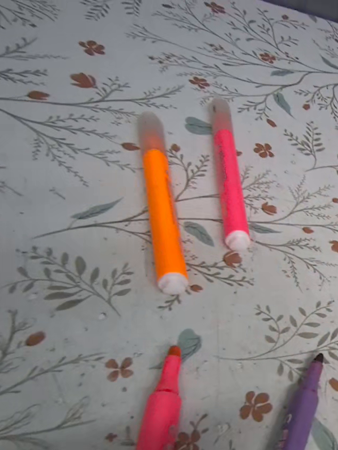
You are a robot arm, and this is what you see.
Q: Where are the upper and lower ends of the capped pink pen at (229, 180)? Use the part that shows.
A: (220, 99) and (237, 251)
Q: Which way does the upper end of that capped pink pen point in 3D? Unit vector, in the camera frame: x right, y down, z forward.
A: [0.02, -0.75, 0.67]
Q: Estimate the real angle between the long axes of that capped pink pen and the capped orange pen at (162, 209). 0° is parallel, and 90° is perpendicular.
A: 5 degrees
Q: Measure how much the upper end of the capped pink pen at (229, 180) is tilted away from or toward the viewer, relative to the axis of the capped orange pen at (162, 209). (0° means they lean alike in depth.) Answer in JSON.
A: {"direction": "none", "degrees": 0}
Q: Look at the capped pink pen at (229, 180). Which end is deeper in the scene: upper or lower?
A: the upper end
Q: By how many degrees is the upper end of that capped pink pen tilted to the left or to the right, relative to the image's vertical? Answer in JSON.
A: {"direction": "left", "degrees": 7}
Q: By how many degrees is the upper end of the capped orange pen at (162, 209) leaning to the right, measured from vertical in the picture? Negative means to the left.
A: -8
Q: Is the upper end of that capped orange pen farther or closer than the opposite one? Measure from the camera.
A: farther
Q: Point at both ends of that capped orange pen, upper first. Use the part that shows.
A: (147, 113) and (174, 294)
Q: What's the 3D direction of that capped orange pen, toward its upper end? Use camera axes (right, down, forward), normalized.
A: [-0.07, -0.73, 0.68]
